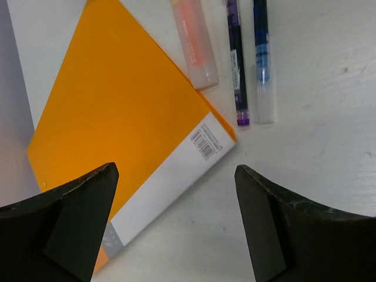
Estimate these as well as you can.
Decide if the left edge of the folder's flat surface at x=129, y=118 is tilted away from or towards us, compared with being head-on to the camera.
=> away from us
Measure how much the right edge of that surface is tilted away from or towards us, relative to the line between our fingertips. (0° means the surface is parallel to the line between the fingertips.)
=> 33° towards us
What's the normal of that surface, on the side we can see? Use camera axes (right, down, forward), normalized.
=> (-0.54, 0.12, -0.83)
